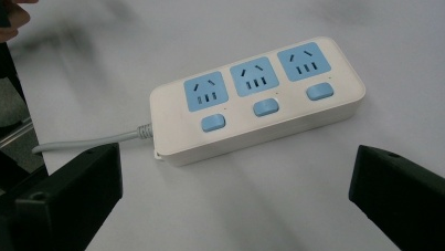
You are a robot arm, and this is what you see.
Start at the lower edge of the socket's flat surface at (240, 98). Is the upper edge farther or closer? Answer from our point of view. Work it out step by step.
Normal (right, down, forward): (-0.16, -0.46, -0.87)
Result: Farther.
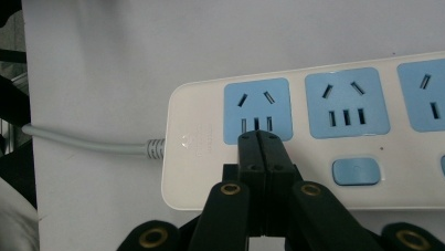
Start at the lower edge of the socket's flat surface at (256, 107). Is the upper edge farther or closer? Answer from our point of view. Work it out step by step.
Normal (right, down, forward): (-0.27, -0.33, -0.90)
Result: Farther.
